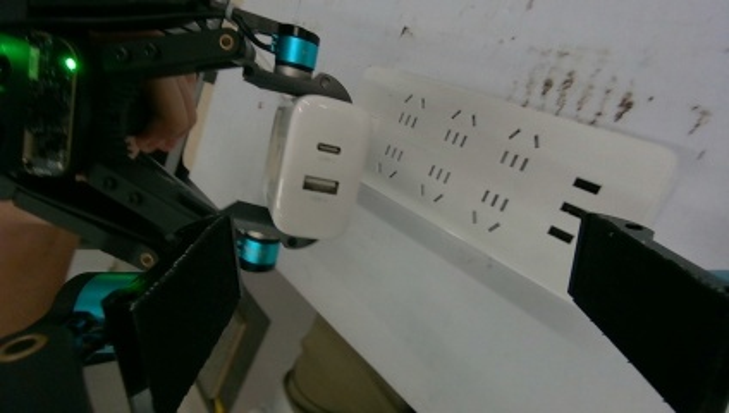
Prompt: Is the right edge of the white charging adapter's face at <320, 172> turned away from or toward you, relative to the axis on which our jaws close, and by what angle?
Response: away by 13 degrees

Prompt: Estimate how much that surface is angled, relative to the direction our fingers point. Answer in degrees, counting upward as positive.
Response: 6

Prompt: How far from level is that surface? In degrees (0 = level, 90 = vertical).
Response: 57 degrees

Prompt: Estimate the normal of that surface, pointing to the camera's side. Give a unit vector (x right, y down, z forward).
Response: (0.23, 0.21, -0.95)

